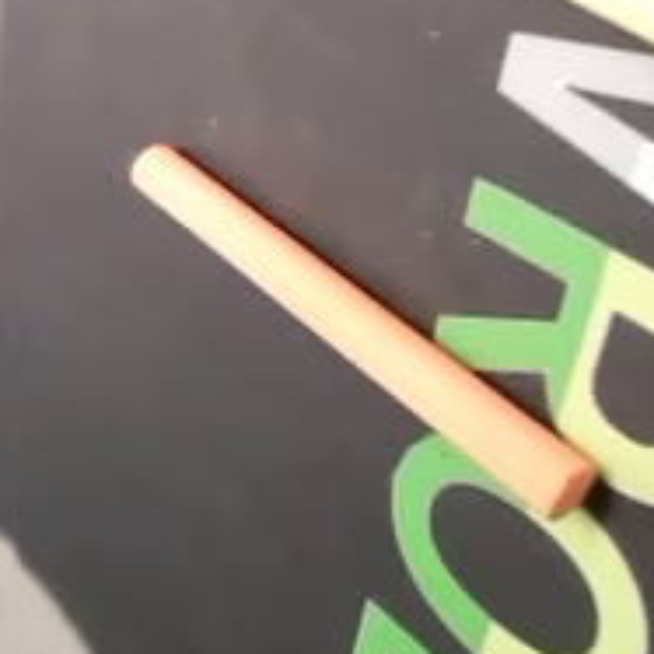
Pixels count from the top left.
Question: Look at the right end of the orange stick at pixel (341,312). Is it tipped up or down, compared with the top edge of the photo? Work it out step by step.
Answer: Ends: right (578,502); left (141,153)
Result: down

